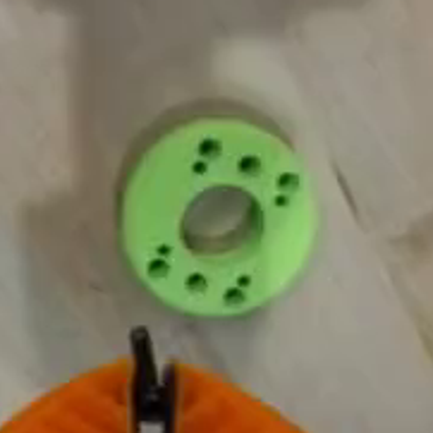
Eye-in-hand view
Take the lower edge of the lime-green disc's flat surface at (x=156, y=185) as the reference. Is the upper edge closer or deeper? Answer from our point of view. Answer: Closer.
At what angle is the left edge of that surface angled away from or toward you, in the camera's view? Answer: Toward by 7 degrees.
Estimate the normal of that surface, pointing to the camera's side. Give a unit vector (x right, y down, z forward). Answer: (0.18, 0.24, -0.95)
